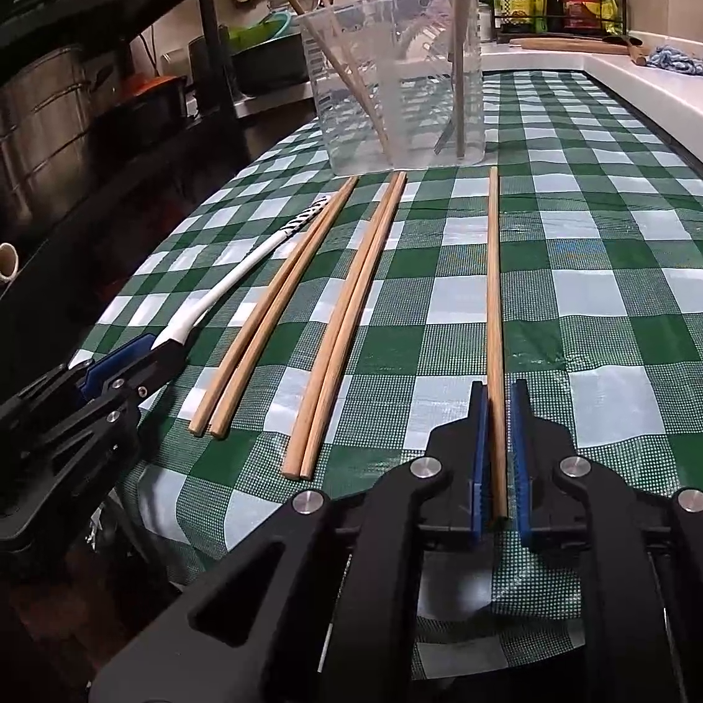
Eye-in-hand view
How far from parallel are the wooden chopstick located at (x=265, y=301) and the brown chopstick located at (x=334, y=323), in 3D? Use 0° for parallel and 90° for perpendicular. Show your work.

Ends: upper (x=356, y=179); lower (x=193, y=434)
Axis, lower to upper (right, down, forward): [0.31, -0.76, 0.58]
Other ends: upper (x=398, y=173); lower (x=289, y=478)
Other axis, lower to upper: [0.23, -0.76, 0.61]
Result: 5 degrees.

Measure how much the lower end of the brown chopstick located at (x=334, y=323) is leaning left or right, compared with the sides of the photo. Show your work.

Ends: lower (x=289, y=478); upper (x=398, y=173)
Result: 20 degrees left.

